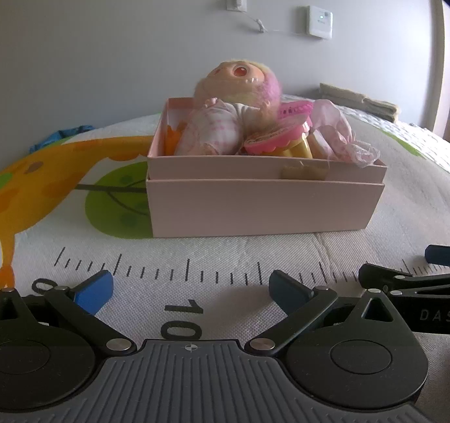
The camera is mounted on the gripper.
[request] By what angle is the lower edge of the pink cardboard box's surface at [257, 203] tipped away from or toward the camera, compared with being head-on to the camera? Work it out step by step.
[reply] Normal (right, down, forward): [0.13, 0.61, -0.78]
Result: 37° away from the camera
